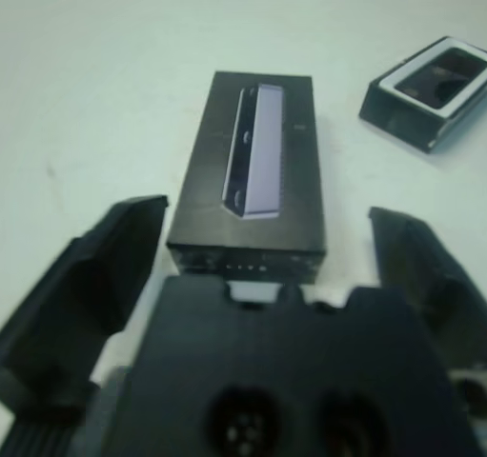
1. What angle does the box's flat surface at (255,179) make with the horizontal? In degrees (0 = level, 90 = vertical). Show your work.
Normal (right, down, forward): [-0.04, -0.56, -0.83]
Up: [-0.04, -0.56, -0.83]
Result: 0 degrees
